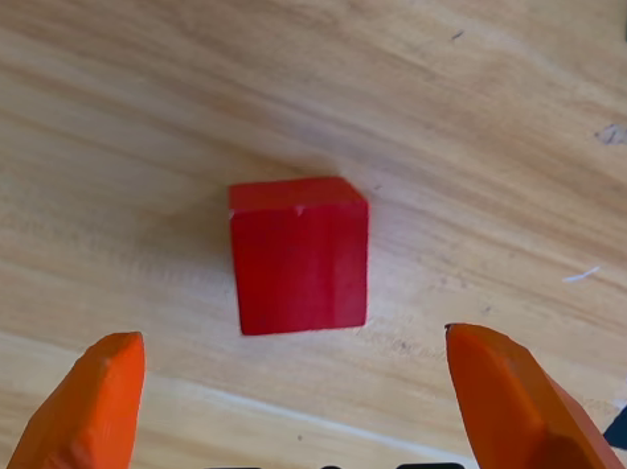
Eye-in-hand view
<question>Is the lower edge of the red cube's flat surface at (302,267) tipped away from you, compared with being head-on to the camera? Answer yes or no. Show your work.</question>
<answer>Normal (right, down, forward): [0.17, 0.27, -0.95]
Result: yes</answer>
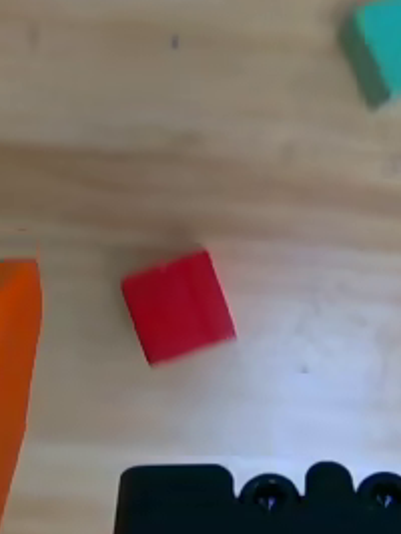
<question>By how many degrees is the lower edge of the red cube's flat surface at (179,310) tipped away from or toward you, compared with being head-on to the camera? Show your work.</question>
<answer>Normal (right, down, forward): [-0.01, 0.02, -1.00]
Result: 4 deg away</answer>
